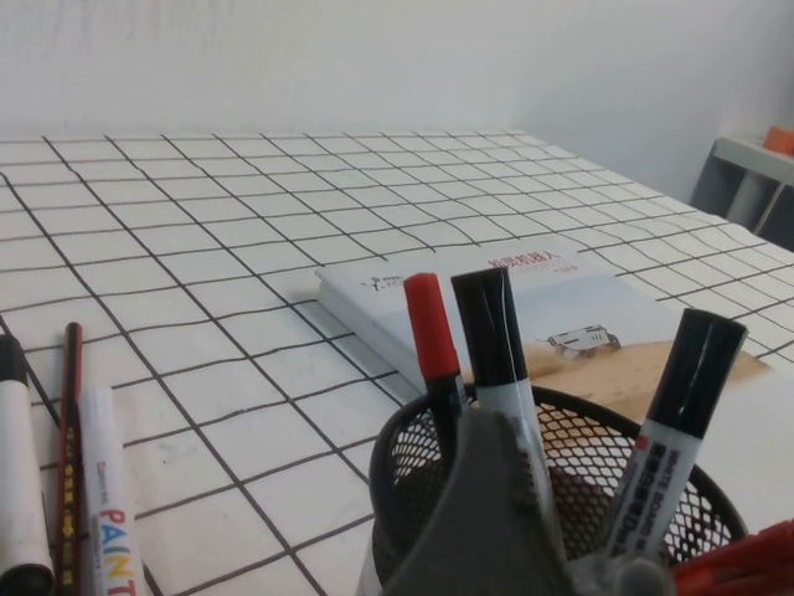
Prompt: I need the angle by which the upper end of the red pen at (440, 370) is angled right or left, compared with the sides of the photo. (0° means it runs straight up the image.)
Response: Left by 9°.

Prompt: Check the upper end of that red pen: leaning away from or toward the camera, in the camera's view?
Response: Toward.

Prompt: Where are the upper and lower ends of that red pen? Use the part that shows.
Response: (423, 272) and (456, 471)

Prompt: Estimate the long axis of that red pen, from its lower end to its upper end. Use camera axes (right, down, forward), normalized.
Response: (-0.17, -0.98, -0.08)

